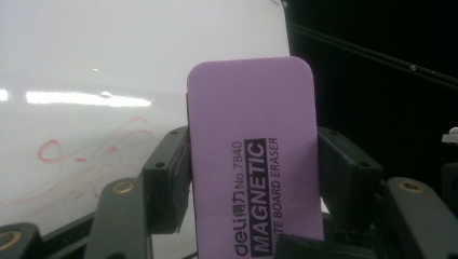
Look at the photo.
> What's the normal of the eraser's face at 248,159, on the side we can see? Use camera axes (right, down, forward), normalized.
x=0.01, y=-0.08, z=-1.00
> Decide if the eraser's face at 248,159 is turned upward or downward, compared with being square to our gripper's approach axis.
Up
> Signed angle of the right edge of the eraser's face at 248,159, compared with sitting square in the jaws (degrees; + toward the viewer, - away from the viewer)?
0
